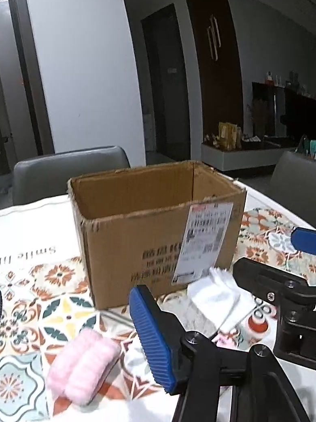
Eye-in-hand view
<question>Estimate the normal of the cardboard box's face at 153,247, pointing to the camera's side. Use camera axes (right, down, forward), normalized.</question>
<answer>(0.41, 0.45, -0.79)</answer>
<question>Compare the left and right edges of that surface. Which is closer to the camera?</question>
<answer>Left.</answer>
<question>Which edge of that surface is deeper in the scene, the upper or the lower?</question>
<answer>Lower.</answer>
